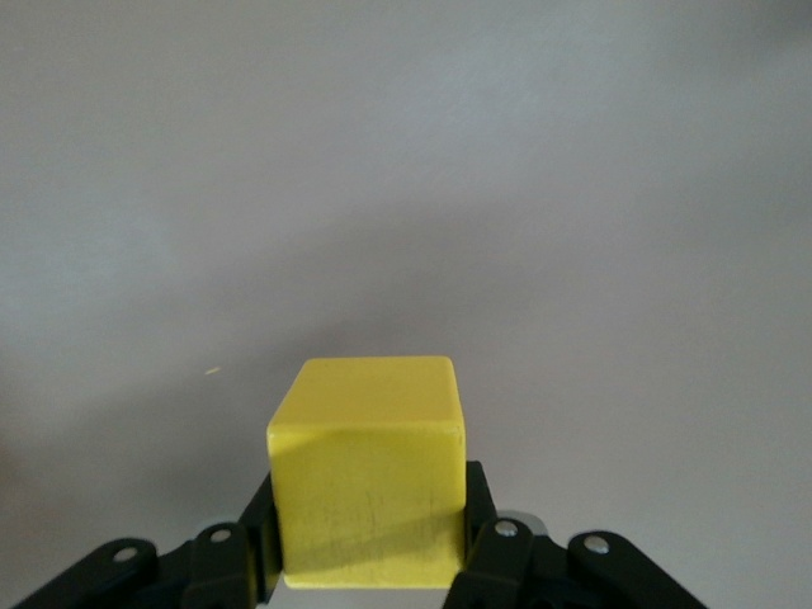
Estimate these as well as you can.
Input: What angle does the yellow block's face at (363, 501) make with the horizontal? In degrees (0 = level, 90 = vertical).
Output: 6 deg
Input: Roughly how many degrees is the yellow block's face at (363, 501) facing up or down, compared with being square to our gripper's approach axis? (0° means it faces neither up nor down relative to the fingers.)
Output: 4 deg down
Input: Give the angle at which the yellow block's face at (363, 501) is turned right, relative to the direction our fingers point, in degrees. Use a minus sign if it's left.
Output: -4
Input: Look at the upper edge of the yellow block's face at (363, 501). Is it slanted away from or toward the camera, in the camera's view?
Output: toward
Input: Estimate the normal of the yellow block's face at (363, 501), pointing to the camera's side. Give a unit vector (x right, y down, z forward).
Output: (-0.07, 0.17, -0.98)
